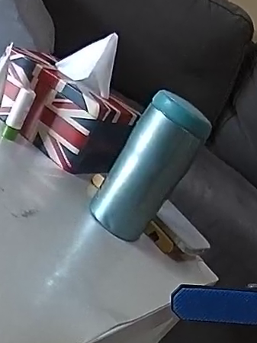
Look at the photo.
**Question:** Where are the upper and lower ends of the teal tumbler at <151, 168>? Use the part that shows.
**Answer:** <189, 102> and <110, 234>

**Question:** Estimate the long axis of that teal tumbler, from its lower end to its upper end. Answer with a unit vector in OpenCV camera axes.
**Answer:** [0.50, -0.81, -0.31]

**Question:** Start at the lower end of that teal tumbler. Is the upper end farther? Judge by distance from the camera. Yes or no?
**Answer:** No.

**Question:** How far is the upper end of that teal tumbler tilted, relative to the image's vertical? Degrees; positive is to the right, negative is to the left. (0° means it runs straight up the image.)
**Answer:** 31

